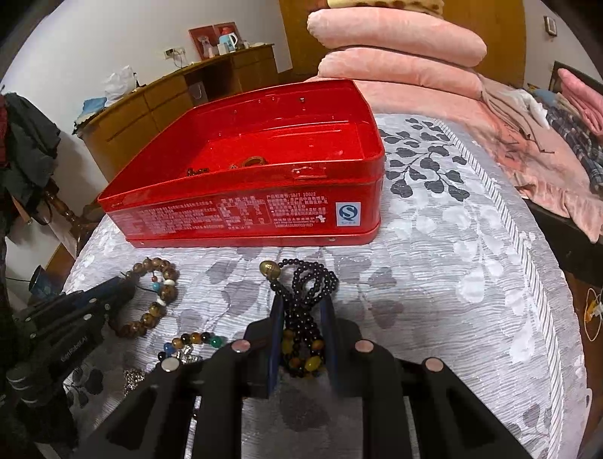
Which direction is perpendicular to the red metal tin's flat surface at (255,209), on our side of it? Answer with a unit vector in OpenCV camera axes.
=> x=-0.10, y=0.73, z=-0.67
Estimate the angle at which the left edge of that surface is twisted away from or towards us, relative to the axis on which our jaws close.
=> Away by 6°
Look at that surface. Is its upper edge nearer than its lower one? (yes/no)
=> Yes
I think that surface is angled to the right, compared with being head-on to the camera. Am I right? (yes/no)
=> No
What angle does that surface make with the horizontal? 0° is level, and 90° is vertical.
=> 89°
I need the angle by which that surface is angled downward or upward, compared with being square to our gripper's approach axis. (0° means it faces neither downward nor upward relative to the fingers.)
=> Down by 37°
